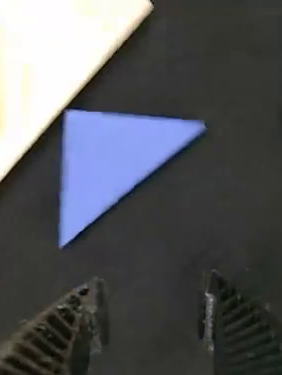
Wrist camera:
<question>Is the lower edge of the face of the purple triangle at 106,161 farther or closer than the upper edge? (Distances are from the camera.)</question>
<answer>farther</answer>
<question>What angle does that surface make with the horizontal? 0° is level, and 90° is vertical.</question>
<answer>0 degrees</answer>
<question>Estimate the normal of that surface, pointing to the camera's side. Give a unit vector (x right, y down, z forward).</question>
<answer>x=0.18, y=0.24, z=-0.96</answer>
